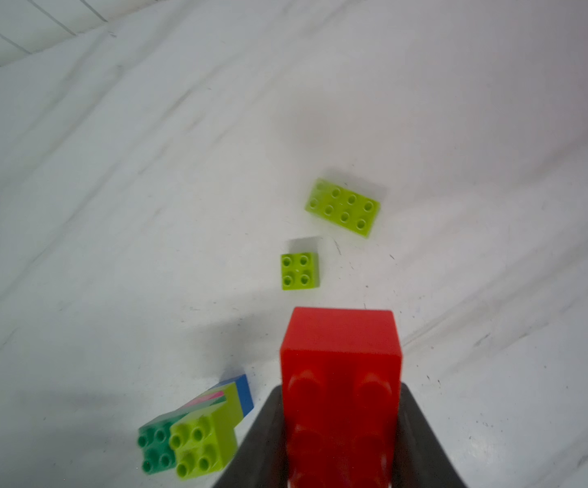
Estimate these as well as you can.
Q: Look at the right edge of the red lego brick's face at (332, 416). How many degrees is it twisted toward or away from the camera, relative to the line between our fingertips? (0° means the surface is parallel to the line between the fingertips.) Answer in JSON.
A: {"direction": "toward", "degrees": 2}
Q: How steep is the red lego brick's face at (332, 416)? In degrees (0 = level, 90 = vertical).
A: 17°
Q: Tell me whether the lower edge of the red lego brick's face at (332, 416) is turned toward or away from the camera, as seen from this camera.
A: away
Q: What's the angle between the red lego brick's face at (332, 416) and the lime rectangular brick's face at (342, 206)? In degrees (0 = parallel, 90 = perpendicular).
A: 16°
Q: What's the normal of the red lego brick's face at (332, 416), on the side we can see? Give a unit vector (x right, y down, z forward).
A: x=-0.20, y=0.16, z=-0.97
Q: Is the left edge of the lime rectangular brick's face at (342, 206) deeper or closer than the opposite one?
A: deeper
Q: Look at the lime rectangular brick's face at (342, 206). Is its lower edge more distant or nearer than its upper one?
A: nearer
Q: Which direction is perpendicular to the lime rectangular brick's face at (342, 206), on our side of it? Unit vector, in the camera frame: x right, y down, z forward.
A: x=-0.33, y=-0.10, z=-0.94
